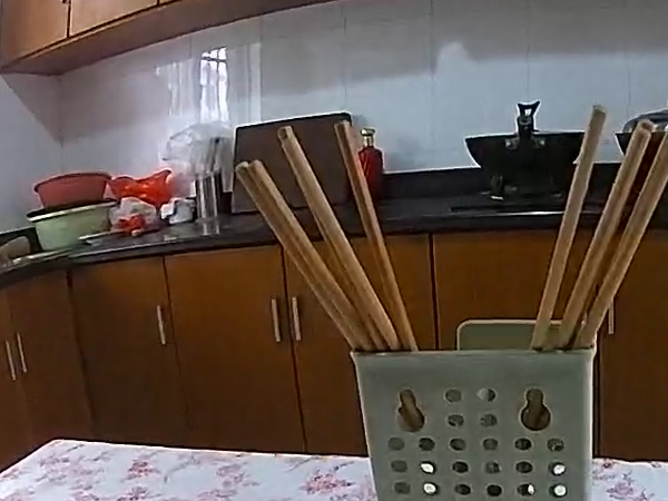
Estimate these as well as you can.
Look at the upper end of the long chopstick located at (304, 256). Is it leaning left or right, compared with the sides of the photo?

Left

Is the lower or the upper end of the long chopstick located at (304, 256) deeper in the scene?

Lower

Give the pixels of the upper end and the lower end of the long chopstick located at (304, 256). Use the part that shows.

(244, 159) and (366, 352)

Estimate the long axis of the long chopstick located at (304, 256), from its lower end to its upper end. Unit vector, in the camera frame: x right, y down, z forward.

[-0.50, -0.80, -0.32]

